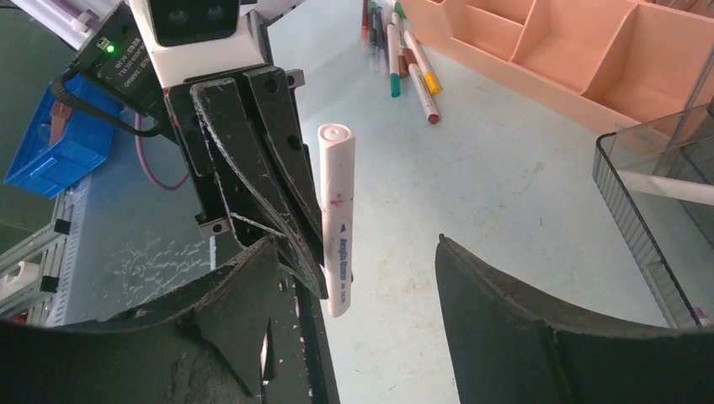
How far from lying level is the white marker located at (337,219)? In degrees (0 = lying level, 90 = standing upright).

57°

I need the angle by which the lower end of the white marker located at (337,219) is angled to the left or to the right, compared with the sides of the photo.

To the right by 1°

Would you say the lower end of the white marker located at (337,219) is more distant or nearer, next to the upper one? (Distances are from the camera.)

More distant

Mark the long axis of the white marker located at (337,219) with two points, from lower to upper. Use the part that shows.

(339,316) and (335,124)

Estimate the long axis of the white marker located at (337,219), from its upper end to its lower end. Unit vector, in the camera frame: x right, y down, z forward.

x=-0.03, y=0.67, z=0.74

